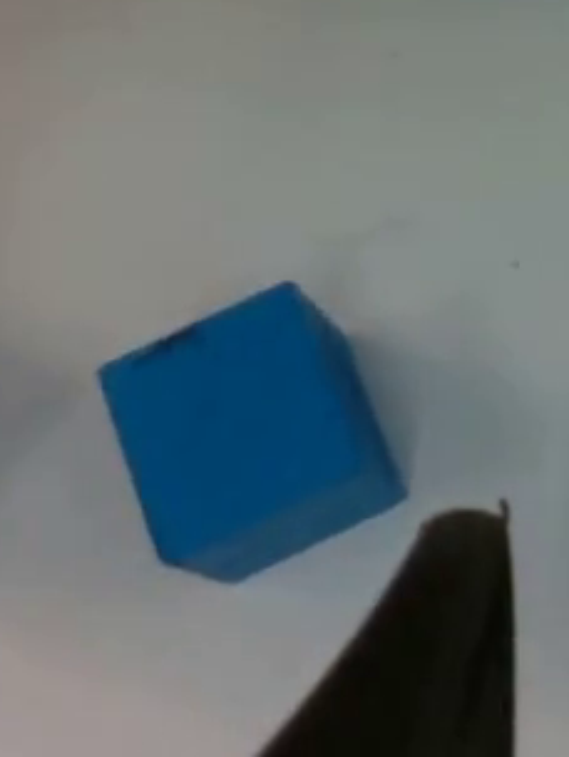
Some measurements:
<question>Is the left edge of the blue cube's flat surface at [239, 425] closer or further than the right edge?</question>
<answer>further</answer>
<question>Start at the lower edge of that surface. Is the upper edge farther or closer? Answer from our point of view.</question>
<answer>farther</answer>
